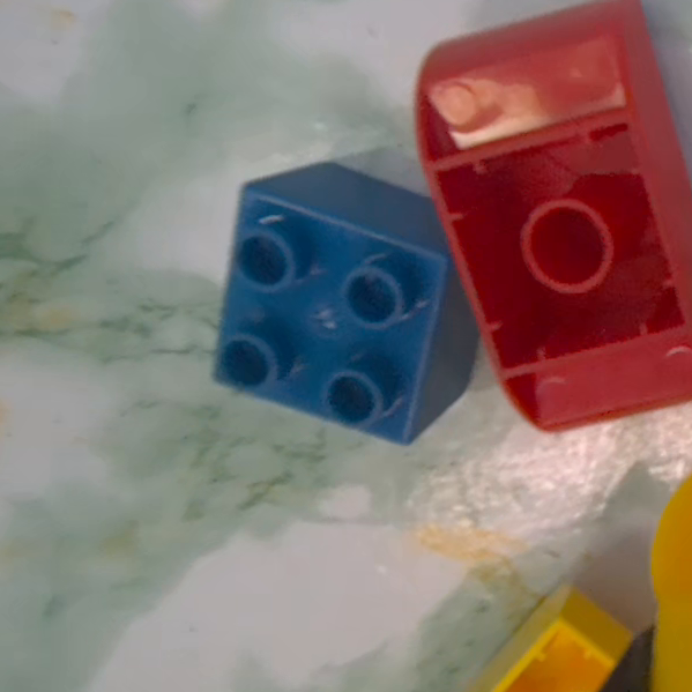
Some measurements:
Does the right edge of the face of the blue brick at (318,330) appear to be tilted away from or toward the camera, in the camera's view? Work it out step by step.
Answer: Normal (right, down, forward): x=-0.52, y=0.35, z=-0.78
Result: Toward
